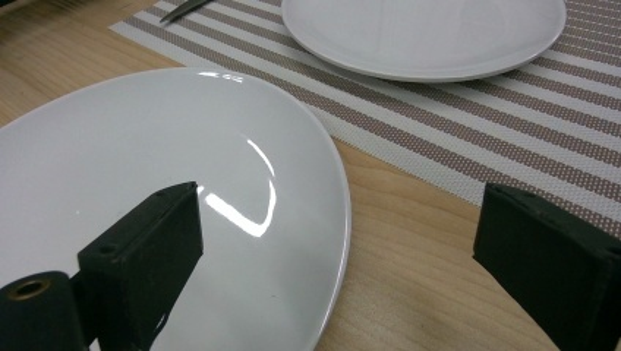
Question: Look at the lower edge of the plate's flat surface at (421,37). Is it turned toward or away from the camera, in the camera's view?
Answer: toward the camera

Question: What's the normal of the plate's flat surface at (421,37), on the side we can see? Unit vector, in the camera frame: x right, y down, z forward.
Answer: (-0.07, -0.61, -0.79)

